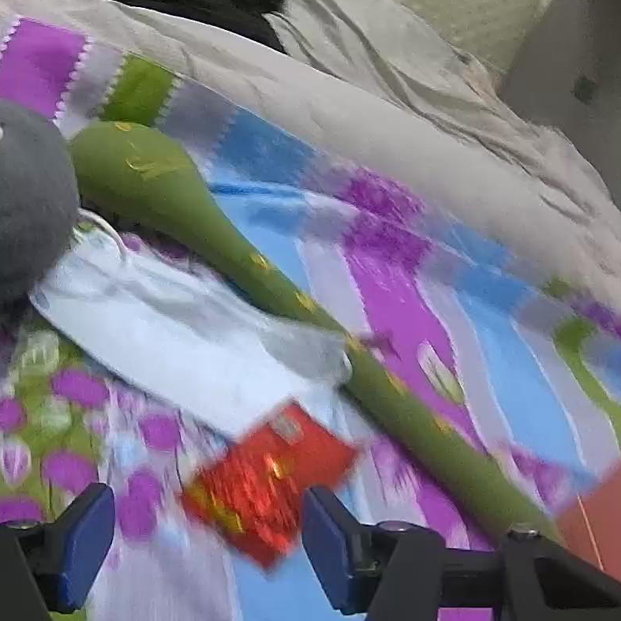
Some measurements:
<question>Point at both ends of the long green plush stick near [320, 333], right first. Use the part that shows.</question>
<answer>[543, 553] and [82, 126]</answer>
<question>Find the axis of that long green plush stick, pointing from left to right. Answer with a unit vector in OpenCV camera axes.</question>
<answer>(0.72, 0.65, -0.23)</answer>
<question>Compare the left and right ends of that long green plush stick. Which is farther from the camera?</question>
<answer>left</answer>
